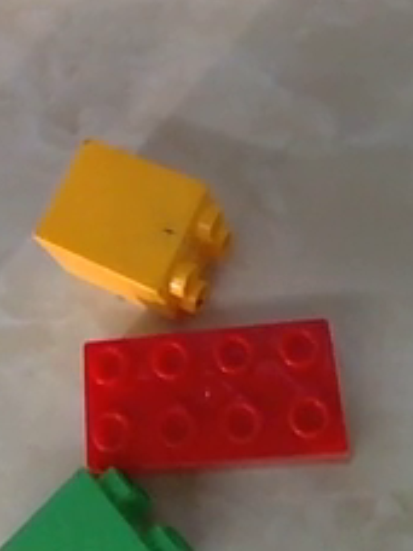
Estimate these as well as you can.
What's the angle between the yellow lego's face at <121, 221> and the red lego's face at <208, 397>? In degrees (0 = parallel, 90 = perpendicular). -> 2 deg
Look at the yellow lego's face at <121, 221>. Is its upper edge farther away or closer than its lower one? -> Farther away
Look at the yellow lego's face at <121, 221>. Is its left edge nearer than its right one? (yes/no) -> No
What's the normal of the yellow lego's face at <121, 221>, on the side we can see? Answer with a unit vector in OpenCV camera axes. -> x=-0.16, y=-0.29, z=-0.94
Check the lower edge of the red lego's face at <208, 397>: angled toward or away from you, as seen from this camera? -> Toward me
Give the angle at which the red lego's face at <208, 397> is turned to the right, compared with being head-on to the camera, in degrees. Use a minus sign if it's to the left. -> -8
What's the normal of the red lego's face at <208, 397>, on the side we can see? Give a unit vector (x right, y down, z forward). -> x=-0.13, y=-0.26, z=-0.96
